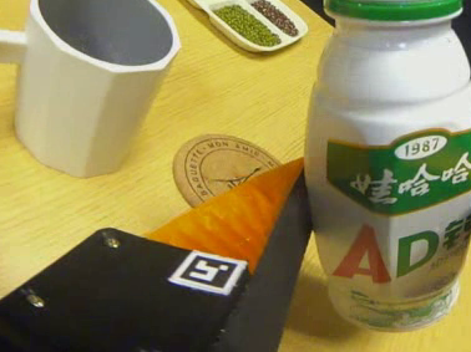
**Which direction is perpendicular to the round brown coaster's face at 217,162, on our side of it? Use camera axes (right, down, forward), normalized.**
[0.33, -0.63, -0.71]

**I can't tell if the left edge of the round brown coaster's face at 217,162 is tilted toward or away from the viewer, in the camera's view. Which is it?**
Toward the viewer.

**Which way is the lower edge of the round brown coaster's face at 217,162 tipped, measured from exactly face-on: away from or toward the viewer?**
Toward the viewer.

